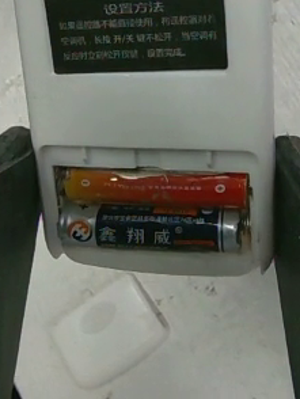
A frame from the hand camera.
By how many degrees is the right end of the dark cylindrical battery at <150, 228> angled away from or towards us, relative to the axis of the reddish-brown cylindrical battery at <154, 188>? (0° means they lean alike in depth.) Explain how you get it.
Ends: right <242, 232>; left <59, 223>
Axis, left to right (right, down, forward): (0.97, 0.04, -0.24)
Other ends: right <248, 192>; left <59, 184>
Other axis, left to right: (0.97, 0.05, -0.25)
Result: 0°

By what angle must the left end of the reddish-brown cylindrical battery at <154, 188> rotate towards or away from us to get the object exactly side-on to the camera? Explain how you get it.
Ends: left <59, 184>; right <248, 192>
Axis, right to left (right, down, forward): (-0.97, -0.05, 0.25)
Result: turn it 15° towards us

